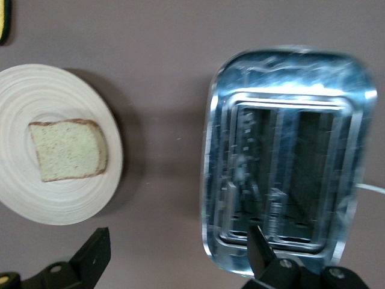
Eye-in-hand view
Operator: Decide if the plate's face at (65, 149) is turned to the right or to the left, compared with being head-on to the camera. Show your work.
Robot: Normal (right, down, forward): x=-0.17, y=0.20, z=-0.96
Result: to the left
